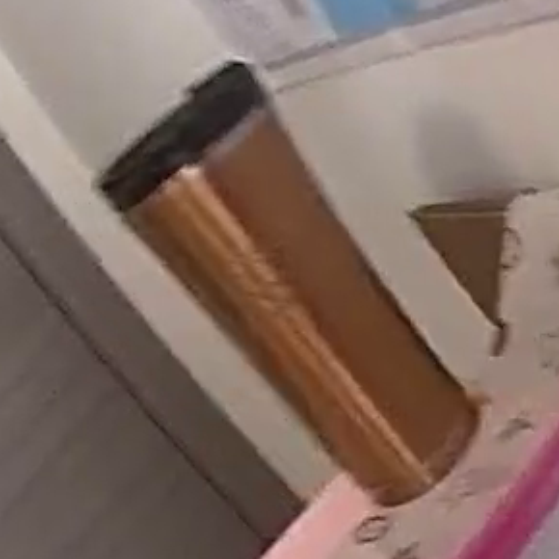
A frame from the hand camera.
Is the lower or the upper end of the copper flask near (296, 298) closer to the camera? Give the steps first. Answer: Ends: lower (442, 480); upper (158, 113)
Axis, upper to lower (right, down, forward): [0.60, 0.75, 0.27]
Result: Upper
